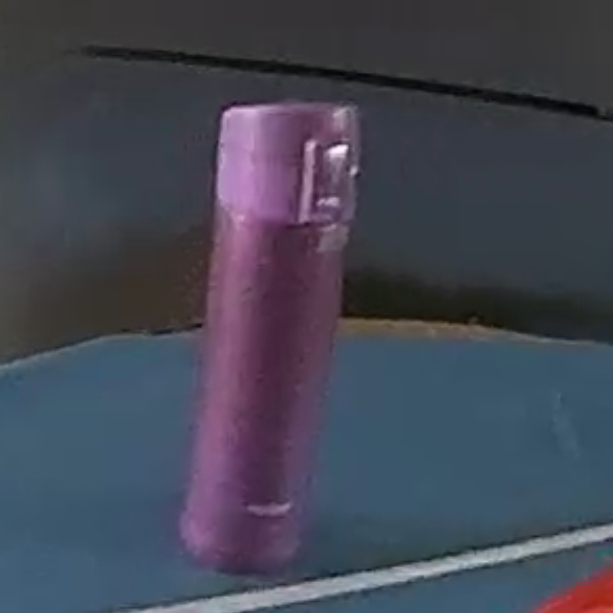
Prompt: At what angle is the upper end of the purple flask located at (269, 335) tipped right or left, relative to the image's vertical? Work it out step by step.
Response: Ends: upper (292, 98); lower (233, 571)
Result: 7 degrees right.

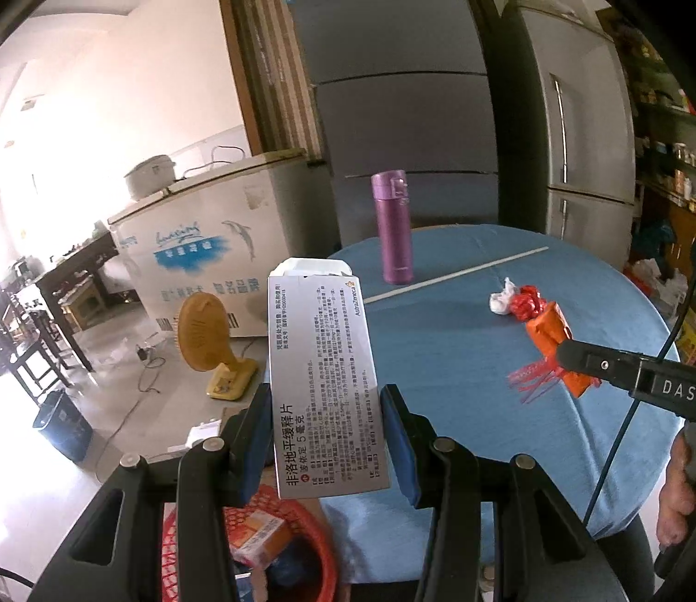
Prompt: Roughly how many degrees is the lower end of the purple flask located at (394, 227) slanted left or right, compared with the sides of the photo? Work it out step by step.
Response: Ends: lower (397, 285); upper (388, 170)
Result: 5 degrees right.

